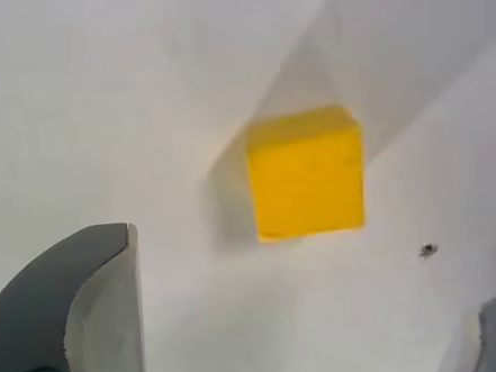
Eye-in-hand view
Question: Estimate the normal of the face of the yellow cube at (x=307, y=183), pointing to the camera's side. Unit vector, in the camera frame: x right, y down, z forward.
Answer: x=0.00, y=0.30, z=-0.95

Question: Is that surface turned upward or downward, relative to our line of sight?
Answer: Down

